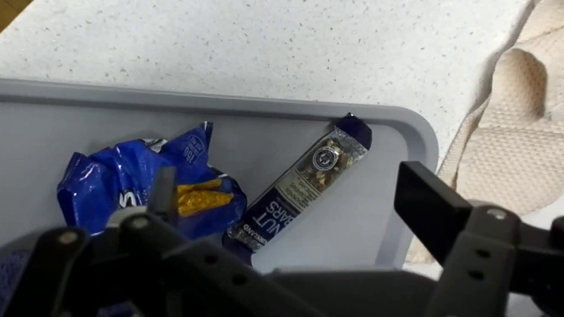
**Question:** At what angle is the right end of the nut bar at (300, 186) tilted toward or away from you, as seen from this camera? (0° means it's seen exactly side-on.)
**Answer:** Toward by 5°.

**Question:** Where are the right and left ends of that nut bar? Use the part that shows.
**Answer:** (365, 124) and (236, 245)

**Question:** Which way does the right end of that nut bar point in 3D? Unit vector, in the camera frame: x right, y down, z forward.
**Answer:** [0.72, -0.70, -0.06]

